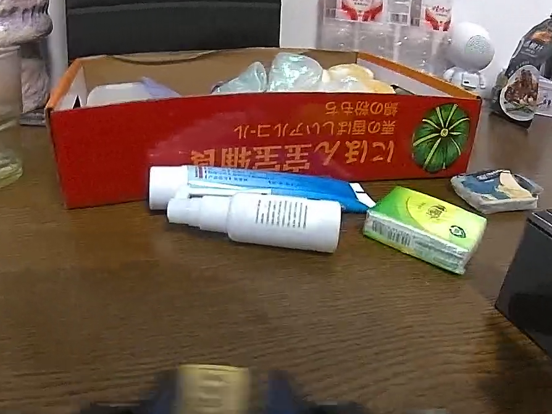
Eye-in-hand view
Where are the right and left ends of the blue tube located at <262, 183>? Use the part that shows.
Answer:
<375, 194> and <150, 176>
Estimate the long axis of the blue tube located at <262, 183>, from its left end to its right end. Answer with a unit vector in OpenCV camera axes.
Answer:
[0.94, 0.06, 0.34]
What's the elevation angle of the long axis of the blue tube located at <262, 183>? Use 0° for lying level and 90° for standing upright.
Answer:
9 degrees
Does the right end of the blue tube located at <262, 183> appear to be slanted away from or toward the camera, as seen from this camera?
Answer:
away
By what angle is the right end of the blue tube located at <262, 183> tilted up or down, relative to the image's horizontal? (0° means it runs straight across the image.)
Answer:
4 degrees down
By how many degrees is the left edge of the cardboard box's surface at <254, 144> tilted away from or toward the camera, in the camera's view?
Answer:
17 degrees toward
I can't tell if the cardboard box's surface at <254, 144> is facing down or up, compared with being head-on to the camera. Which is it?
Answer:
down
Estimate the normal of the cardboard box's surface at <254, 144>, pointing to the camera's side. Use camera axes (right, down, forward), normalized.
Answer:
[0.30, 0.50, -0.81]
